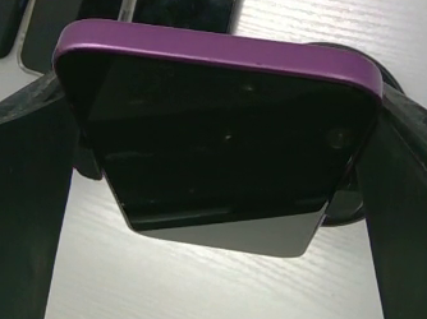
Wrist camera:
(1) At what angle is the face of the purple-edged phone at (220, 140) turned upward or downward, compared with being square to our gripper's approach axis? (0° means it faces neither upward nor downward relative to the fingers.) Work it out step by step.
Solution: Normal (right, down, forward): x=-0.12, y=0.89, z=-0.43
Fingers: x=0.01, y=-0.90, z=0.43
Result: 0 deg.
